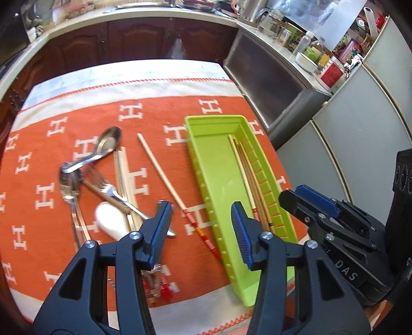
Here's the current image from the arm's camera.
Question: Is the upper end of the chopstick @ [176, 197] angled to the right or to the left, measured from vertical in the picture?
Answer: left

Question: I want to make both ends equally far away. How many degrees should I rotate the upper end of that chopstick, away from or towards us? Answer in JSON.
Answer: {"turn": "towards", "degrees": 10}

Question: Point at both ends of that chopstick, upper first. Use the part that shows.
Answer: [138, 132] and [220, 258]

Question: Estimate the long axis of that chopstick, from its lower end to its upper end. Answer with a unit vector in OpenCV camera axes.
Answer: (-0.57, -0.80, 0.19)

